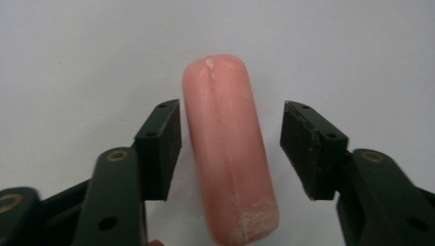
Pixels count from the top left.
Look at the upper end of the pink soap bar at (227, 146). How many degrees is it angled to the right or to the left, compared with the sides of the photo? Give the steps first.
Ends: upper (206, 57); lower (249, 243)
Result: Left by 13°
